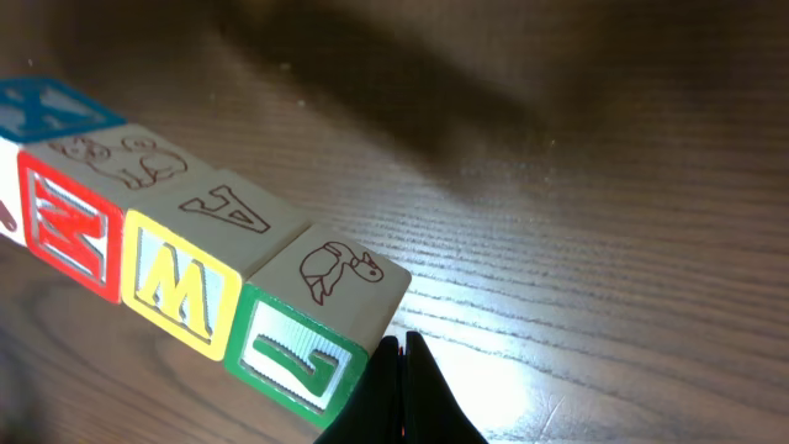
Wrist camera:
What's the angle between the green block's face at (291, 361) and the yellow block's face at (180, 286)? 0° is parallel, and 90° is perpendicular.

1 deg.

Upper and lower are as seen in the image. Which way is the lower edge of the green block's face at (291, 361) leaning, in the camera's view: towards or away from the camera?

Away from the camera.

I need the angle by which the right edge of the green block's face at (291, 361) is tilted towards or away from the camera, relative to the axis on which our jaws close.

19 deg towards the camera.

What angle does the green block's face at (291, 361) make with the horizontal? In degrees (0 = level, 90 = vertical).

2 deg.

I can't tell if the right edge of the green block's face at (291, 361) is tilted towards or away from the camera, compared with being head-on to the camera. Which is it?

Towards the camera.

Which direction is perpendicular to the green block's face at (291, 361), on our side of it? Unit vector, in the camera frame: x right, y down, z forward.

x=-0.32, y=0.23, z=-0.92

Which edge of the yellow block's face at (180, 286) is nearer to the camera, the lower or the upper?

The upper edge.

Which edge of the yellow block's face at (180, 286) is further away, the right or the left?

The left edge.

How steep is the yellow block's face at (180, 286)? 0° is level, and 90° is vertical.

2 deg.

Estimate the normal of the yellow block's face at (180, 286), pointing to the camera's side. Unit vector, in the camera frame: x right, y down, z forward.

x=-0.32, y=0.24, z=-0.92

